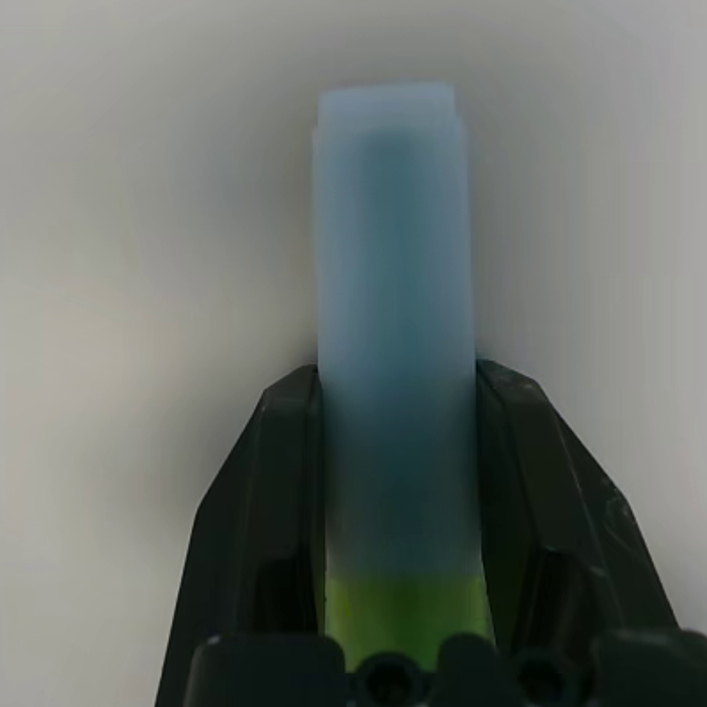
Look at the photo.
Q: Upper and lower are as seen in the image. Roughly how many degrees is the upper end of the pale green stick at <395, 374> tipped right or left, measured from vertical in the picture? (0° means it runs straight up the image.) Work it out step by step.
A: Ends: upper <387, 85>; lower <403, 667>
Result: left by 2 deg
